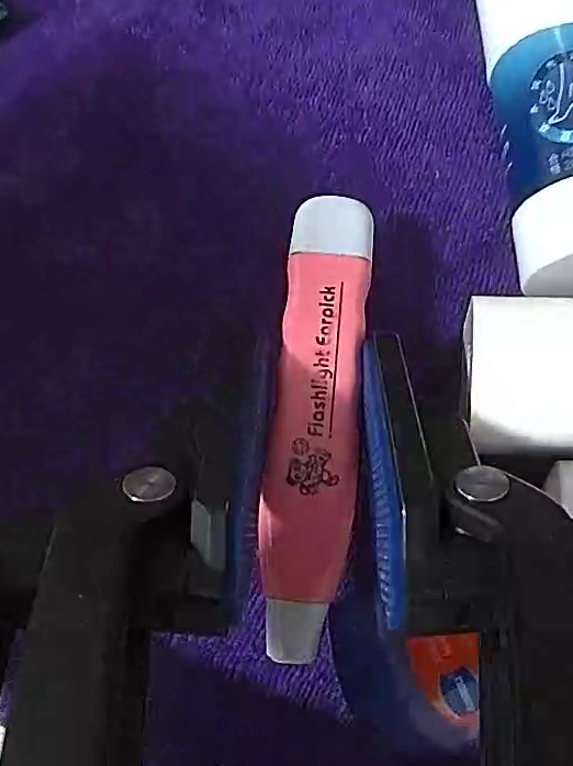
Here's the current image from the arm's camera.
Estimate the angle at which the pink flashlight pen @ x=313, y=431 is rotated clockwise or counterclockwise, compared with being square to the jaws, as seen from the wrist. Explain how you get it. Ends: upper x=336, y=195; lower x=289, y=664
Axis, lower to upper (right, down, forward): x=0.11, y=-0.97, z=0.21
Fingers: x=0.04, y=-0.53, z=0.85
Result: 7 degrees clockwise
